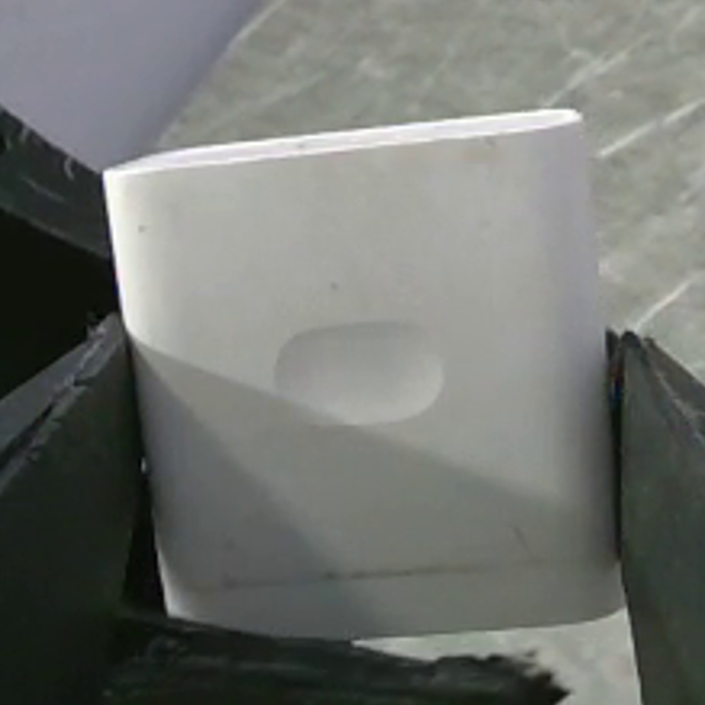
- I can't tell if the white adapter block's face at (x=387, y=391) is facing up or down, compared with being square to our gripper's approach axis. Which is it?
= up
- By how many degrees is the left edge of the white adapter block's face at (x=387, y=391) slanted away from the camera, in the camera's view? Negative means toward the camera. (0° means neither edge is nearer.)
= 4
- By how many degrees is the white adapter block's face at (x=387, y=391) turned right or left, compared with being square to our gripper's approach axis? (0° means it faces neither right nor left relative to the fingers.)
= 3° left
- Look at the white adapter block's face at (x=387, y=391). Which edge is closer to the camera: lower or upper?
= upper
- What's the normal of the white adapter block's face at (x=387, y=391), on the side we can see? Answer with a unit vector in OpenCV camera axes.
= [-0.10, 0.27, -0.96]
